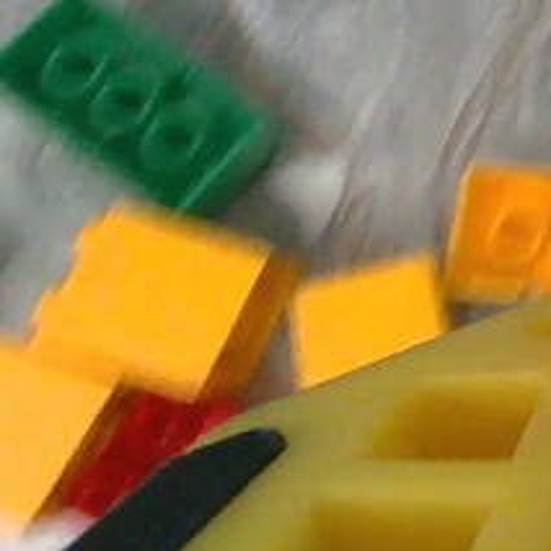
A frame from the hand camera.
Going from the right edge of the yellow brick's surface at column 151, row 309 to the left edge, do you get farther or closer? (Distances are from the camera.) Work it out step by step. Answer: Normal (right, down, forward): x=-0.28, y=-0.10, z=-0.96
Result: farther
